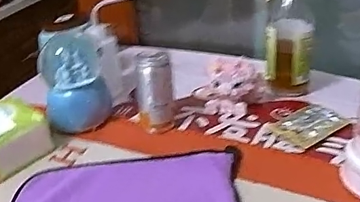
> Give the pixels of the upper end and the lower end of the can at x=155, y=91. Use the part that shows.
x=154, y=51 and x=157, y=132
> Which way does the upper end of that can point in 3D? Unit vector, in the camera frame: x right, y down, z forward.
(-0.03, -0.94, -0.34)
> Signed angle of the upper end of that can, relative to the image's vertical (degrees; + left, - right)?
2
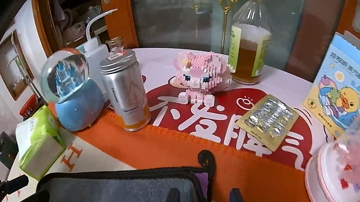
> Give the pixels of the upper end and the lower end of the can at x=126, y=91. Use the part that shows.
x=116, y=52 and x=139, y=129
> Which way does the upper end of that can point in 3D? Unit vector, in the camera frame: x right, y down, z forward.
(-0.10, -0.84, -0.54)
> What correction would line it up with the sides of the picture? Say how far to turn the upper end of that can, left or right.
Turn it right by 17°.
